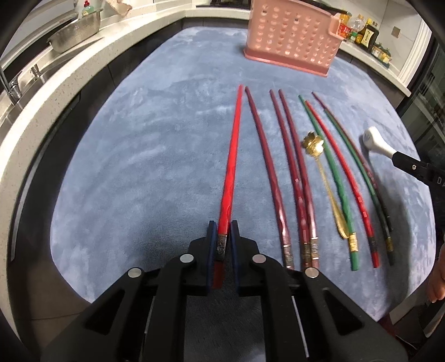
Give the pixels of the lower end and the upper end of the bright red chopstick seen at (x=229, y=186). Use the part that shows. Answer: (x=216, y=288) and (x=240, y=84)
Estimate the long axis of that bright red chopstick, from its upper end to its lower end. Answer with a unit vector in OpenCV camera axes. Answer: [-0.13, 0.88, -0.46]
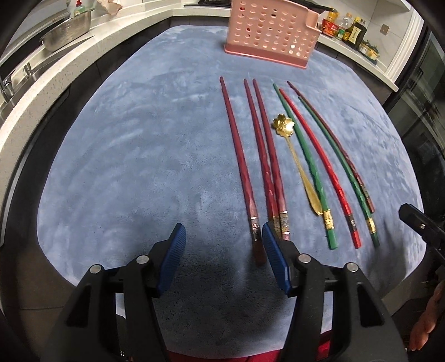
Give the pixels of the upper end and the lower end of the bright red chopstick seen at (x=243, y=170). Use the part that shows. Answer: (x=220, y=76) and (x=261, y=265)
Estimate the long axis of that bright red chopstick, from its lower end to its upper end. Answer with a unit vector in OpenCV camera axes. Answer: [-0.14, -0.91, 0.40]
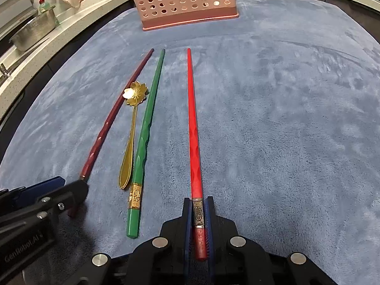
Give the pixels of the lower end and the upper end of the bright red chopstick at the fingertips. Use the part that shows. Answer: (x=201, y=260) and (x=188, y=48)
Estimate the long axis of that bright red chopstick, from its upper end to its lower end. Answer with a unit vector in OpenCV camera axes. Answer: [0.03, 0.80, -0.60]
